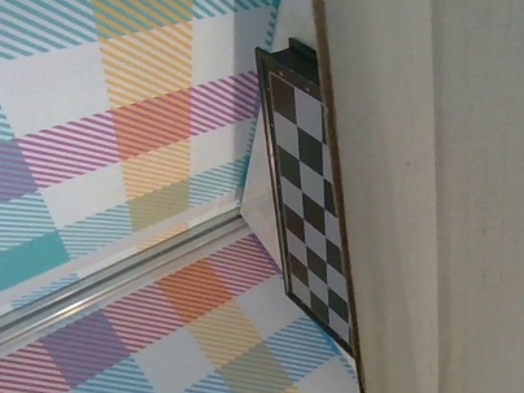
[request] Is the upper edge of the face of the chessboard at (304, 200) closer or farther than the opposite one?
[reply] Closer
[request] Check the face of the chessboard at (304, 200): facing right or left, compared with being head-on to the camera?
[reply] Left
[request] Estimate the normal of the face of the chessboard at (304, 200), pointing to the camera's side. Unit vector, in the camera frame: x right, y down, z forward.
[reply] x=-0.83, y=0.40, z=-0.39
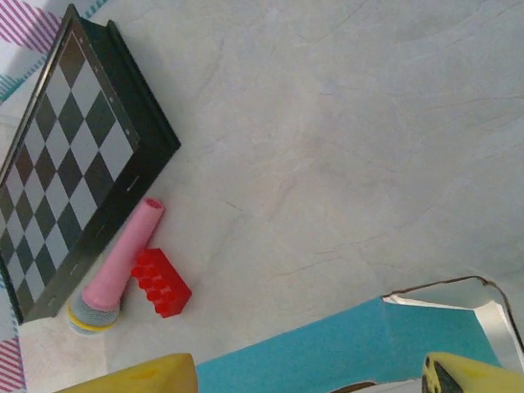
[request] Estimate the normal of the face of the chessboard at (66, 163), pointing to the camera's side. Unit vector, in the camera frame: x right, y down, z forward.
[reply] x=-0.63, y=0.00, z=-0.78
